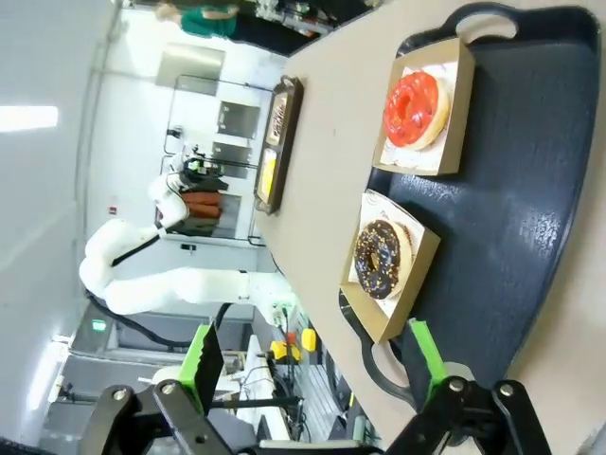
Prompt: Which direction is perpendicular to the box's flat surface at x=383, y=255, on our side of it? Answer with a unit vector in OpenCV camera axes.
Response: (-0.90, -0.12, -0.41)

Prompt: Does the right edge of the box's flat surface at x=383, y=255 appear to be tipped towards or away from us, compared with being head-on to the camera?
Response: Towards

